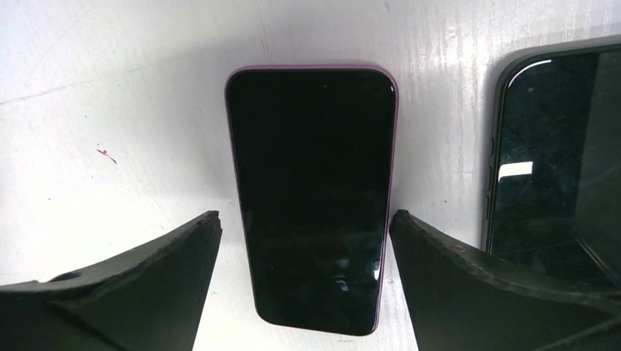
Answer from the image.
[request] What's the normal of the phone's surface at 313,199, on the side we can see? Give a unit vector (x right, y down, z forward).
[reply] [-0.17, 0.40, -0.90]
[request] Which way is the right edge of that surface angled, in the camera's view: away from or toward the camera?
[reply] toward
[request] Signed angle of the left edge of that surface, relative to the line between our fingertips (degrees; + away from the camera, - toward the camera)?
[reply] 10
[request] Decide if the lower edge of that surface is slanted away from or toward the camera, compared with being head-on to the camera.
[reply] away
